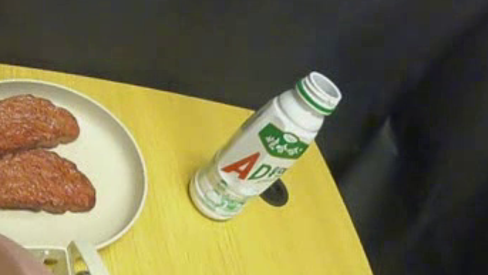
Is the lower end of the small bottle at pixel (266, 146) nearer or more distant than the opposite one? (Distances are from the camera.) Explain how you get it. Ends: lower (201, 213); upper (329, 79)
Axis, upper to lower (right, down, forward): (-0.57, 0.71, 0.42)
Result: more distant
